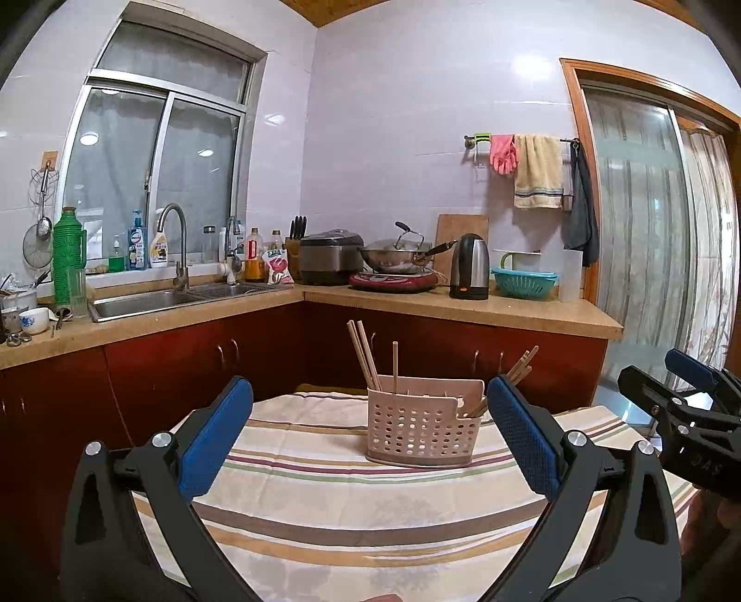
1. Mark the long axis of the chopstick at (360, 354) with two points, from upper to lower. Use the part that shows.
(349, 320) and (371, 388)
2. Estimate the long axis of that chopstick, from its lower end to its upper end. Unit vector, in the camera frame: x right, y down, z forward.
x=-0.28, y=-0.94, z=-0.21
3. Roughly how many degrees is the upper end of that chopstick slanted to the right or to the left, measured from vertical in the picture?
Left by 18°
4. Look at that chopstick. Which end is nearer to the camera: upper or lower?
Upper
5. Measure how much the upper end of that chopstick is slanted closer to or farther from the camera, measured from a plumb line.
Closer by 1°
